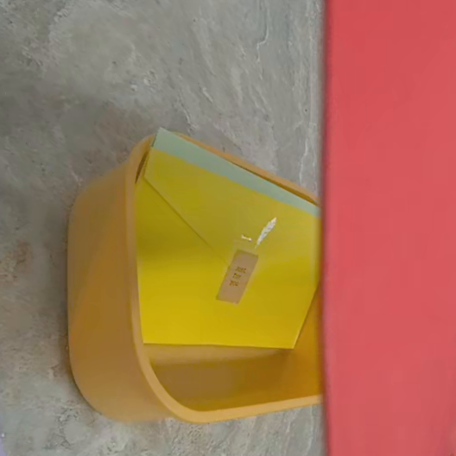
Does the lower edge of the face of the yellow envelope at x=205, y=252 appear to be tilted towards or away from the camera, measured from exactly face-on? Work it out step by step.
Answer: Normal (right, down, forward): (0.56, 0.41, -0.73)
Result: away
